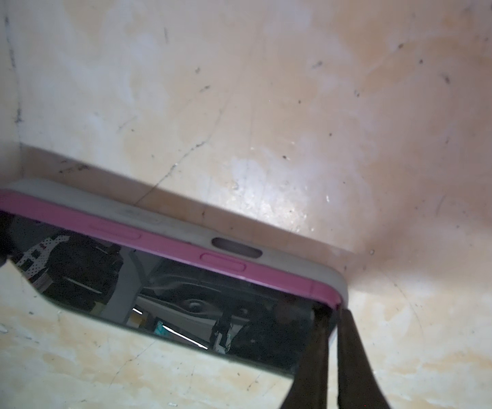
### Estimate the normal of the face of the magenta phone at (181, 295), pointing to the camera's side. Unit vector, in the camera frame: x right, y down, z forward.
[-0.39, 0.45, -0.81]

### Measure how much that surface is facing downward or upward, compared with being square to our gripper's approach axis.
1 degree up

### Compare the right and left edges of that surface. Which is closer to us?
right

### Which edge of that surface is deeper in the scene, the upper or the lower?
lower

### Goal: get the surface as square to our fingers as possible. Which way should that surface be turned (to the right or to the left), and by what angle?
turn it 5 degrees right

